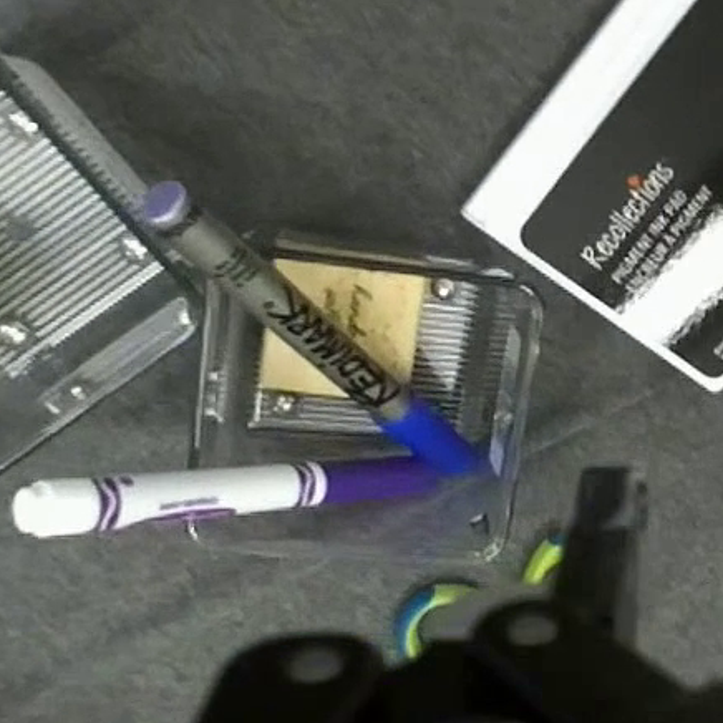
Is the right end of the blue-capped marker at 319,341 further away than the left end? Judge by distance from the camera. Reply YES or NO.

YES

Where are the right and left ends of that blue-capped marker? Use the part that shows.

475,478 and 147,190

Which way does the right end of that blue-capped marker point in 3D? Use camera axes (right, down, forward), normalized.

x=0.52, y=0.49, z=0.70

